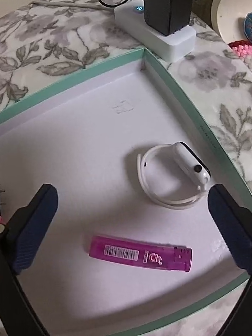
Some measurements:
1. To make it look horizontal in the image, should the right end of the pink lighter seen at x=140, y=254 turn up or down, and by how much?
turn it 8 degrees up
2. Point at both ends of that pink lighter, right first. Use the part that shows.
x=192, y=259 and x=89, y=244
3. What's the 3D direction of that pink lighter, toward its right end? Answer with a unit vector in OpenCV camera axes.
[0.98, 0.13, -0.15]
